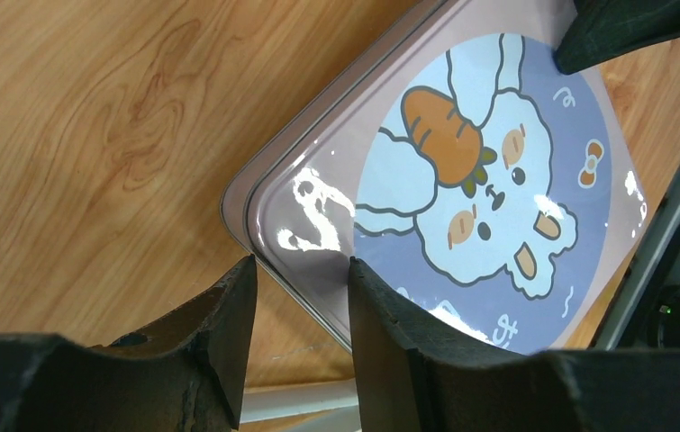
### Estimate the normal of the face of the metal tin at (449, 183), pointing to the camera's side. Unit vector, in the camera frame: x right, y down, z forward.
[0.47, 0.09, -0.88]

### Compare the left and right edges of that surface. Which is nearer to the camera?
Left.

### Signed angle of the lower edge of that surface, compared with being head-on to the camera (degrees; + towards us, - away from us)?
-2

